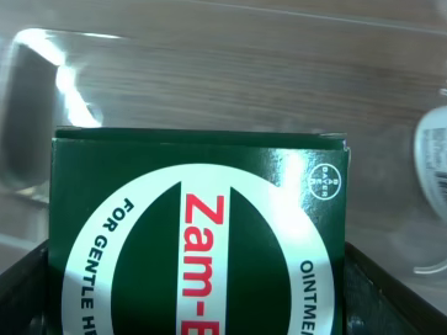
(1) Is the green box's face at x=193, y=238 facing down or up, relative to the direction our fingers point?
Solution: up
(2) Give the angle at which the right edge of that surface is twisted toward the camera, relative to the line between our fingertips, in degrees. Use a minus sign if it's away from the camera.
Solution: -1
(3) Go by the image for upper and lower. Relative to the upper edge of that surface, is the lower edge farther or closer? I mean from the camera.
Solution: farther
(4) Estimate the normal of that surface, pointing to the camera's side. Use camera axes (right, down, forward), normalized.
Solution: x=0.06, y=0.08, z=-0.99
